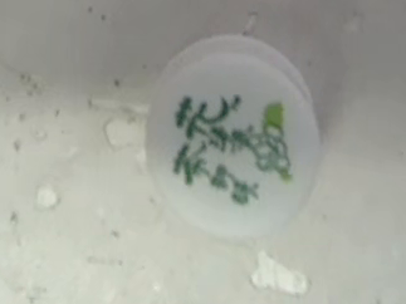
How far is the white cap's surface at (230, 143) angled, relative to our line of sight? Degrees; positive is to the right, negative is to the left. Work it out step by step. Normal (right, down, forward): (-0.08, 0.32, -0.94)
Result: -3
